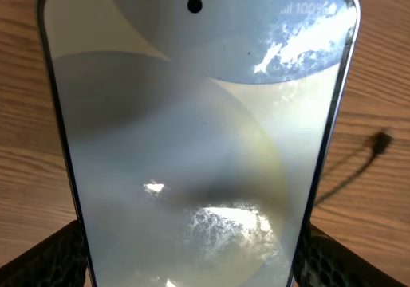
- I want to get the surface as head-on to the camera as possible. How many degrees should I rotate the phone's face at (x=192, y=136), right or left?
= Turn it 3 degrees right
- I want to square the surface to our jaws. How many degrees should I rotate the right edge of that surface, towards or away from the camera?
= Turn it 2 degrees away from the camera
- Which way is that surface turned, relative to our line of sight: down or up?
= Down
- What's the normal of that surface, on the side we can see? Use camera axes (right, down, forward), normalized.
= (-0.01, 0.41, -0.91)
